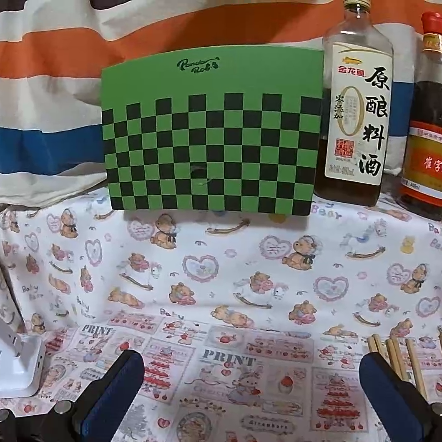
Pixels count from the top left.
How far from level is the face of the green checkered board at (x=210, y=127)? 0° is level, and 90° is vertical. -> 86°
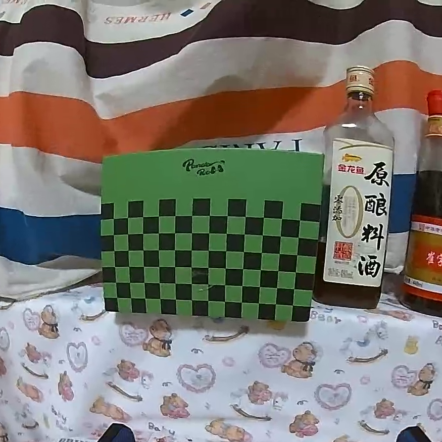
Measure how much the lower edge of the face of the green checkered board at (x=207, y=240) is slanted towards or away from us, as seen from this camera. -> 6° away
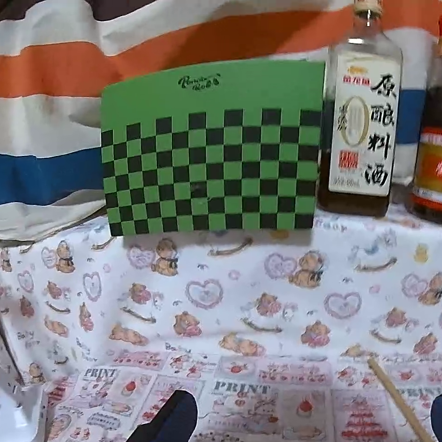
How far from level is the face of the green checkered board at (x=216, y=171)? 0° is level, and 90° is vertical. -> 86°
